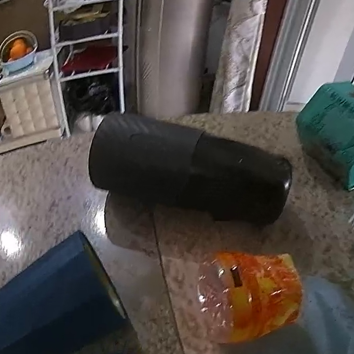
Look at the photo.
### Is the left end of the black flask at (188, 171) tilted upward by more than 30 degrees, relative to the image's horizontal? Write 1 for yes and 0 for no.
0

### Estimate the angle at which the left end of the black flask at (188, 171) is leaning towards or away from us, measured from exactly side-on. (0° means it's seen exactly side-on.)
away from us by 5 degrees

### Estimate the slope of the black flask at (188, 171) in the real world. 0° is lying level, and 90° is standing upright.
9 degrees

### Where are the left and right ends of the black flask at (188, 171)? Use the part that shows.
(91, 144) and (285, 203)

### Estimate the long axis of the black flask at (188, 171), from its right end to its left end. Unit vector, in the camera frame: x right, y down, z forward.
[-0.95, -0.30, 0.11]

